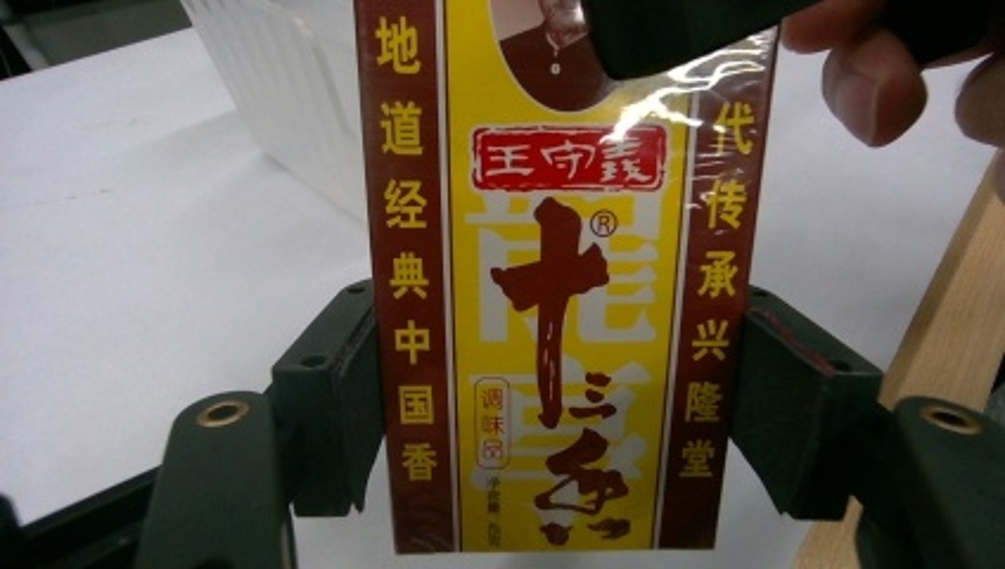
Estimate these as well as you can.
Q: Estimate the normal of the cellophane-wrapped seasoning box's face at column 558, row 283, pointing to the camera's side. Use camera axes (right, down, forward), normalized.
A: [0.01, 0.24, -0.97]
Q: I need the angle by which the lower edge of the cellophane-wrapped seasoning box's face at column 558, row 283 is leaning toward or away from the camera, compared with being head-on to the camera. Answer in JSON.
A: {"direction": "away", "degrees": 14}
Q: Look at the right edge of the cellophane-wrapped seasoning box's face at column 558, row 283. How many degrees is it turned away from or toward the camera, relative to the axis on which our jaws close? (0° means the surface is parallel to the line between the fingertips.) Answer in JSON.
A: {"direction": "away", "degrees": 1}
